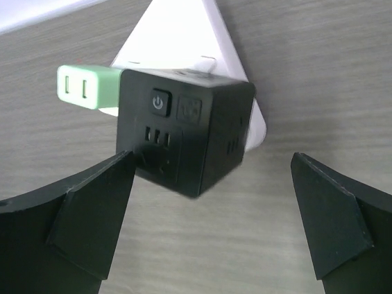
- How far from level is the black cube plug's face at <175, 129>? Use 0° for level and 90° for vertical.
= 11°
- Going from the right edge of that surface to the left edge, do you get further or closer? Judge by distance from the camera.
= Further
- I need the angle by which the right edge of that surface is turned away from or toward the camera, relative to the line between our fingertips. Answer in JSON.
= {"direction": "toward", "degrees": 26}
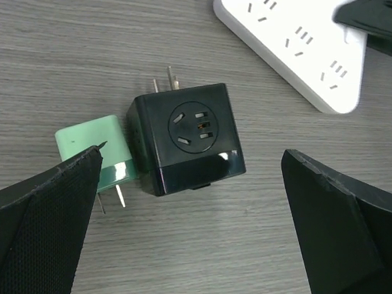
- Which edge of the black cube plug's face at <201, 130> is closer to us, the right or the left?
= The left edge
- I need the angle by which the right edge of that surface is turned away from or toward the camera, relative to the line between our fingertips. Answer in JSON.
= {"direction": "away", "degrees": 18}
